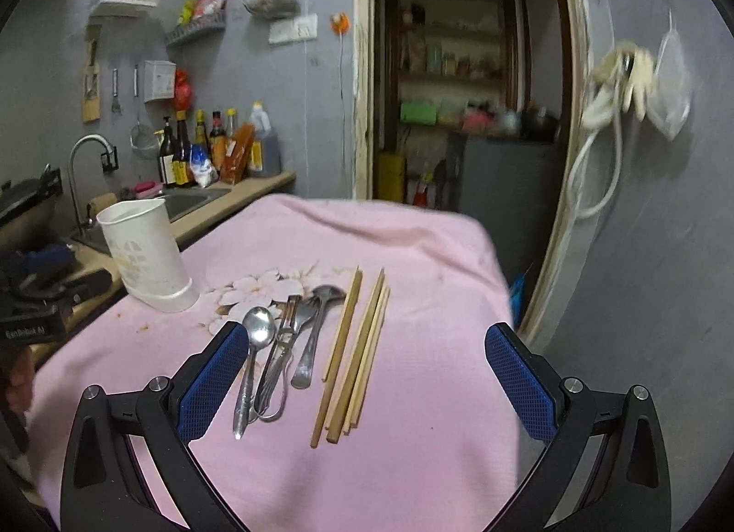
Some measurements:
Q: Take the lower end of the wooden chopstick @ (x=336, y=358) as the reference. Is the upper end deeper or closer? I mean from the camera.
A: Deeper
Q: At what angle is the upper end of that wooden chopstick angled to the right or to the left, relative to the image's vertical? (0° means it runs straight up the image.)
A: 14 degrees to the right
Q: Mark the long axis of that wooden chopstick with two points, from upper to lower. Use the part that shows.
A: (x=359, y=268) and (x=313, y=448)
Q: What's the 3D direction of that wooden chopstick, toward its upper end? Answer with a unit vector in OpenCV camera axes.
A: [0.11, -0.52, 0.85]
